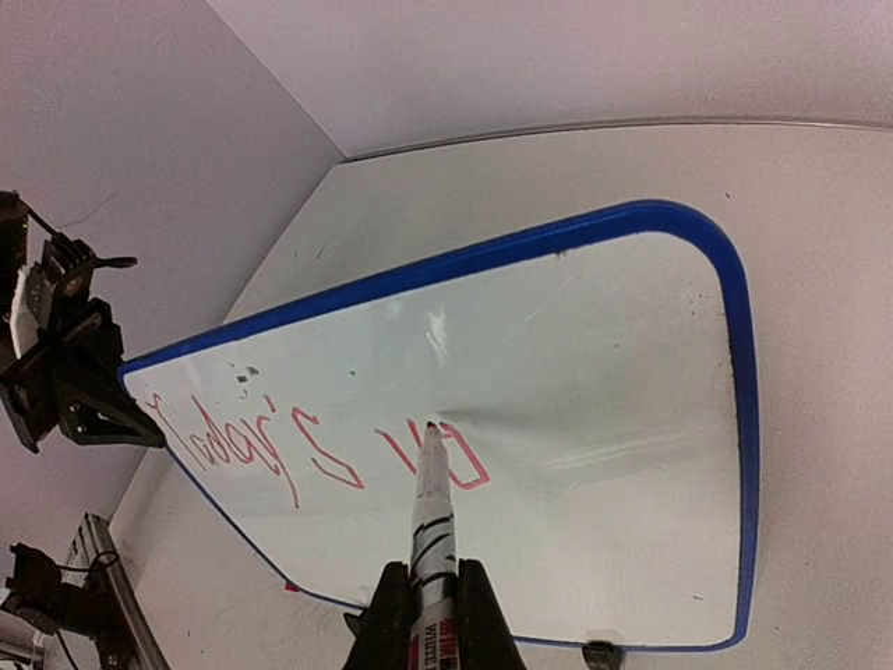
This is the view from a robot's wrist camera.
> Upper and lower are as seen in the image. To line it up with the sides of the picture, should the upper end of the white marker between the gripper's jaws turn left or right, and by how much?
0 degrees.
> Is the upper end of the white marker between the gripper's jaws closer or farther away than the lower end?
Farther away.
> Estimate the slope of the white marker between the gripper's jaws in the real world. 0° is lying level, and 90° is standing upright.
28 degrees.
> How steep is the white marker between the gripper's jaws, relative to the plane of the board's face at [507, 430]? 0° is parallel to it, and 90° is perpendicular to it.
61 degrees.
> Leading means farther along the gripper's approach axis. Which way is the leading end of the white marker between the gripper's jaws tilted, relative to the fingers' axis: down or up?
Down.
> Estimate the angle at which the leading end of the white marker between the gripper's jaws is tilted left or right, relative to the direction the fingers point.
0 degrees.
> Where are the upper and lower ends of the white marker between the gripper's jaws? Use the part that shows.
[433, 423] and [433, 669]
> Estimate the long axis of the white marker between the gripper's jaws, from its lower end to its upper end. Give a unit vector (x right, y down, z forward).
[-0.02, -0.31, 0.95]
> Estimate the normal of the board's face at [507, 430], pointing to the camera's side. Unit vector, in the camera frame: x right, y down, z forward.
[-0.37, 0.54, -0.76]
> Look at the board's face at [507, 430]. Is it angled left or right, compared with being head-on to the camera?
Left.
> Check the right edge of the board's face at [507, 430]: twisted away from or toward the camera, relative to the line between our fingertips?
Toward.
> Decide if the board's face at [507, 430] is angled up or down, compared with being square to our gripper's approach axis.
Down.
